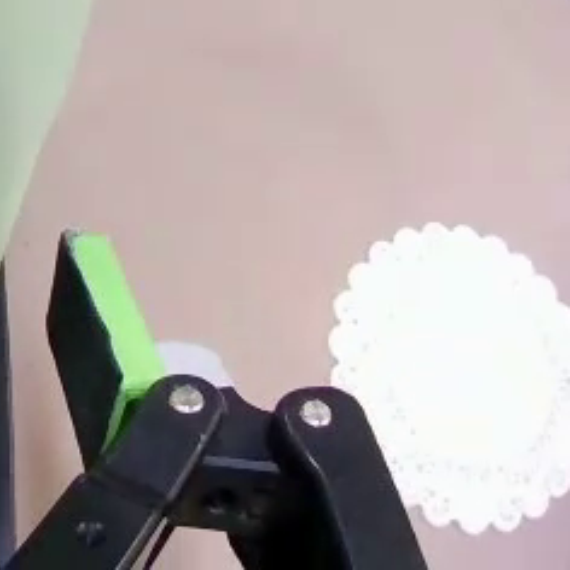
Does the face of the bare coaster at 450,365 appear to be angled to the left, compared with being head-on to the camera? No.
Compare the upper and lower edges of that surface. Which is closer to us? The lower edge.
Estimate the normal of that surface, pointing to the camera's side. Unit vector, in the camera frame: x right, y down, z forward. x=0.37, y=-0.51, z=-0.77
